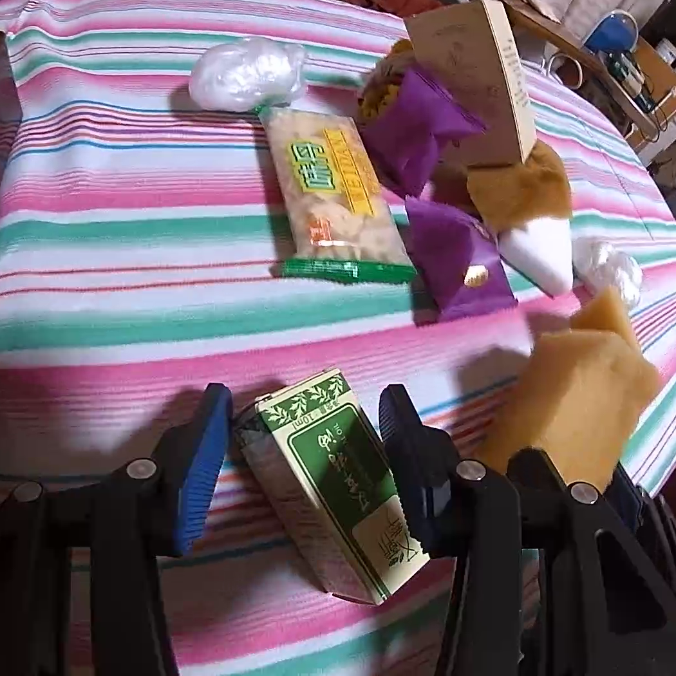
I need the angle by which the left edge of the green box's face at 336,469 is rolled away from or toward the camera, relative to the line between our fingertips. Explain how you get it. Normal (right, down, forward): (0.47, -0.45, -0.76)
Line between the fingertips: (0.99, 0.00, 0.10)
Result: Toward the camera by 23°
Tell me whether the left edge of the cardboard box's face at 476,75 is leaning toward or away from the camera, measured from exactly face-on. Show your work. Normal (right, down, forward): (-0.56, 0.62, -0.54)
Result: Away from the camera
